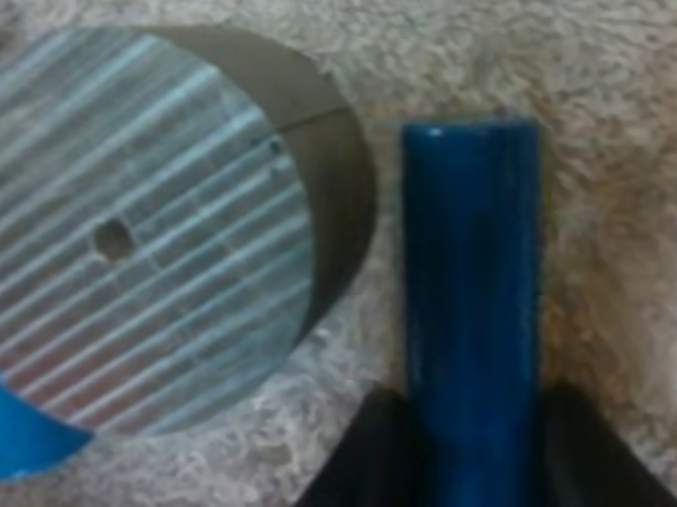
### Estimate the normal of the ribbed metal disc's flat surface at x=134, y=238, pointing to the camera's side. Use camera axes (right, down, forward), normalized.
(-0.27, 0.28, -0.92)

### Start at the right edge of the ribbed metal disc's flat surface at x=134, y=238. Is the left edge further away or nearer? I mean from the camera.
Further away

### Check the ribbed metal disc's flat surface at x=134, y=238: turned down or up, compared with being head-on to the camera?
Down

